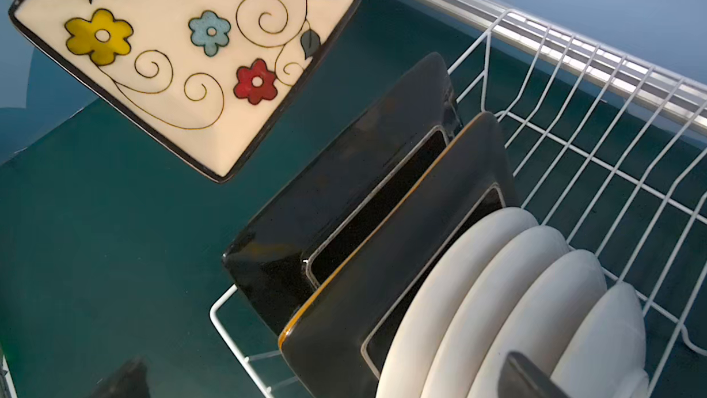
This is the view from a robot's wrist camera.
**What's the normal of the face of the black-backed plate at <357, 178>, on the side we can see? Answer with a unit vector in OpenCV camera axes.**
(0.47, 0.08, -0.88)

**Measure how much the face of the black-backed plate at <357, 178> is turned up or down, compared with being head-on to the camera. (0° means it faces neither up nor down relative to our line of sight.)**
down by 3 degrees

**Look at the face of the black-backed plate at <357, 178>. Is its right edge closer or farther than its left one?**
farther

